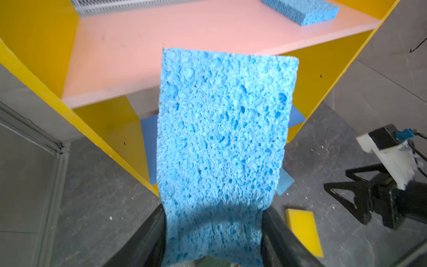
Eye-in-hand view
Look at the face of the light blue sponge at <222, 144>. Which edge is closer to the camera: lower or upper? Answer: Upper
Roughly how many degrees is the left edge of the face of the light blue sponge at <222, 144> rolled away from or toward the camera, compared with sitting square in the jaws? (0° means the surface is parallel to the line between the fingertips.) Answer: 4° away
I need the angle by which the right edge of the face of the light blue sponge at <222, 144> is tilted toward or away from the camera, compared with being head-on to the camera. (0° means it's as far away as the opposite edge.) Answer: 0°
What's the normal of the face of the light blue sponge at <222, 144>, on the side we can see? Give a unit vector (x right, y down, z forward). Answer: (-0.06, 0.21, -0.98)
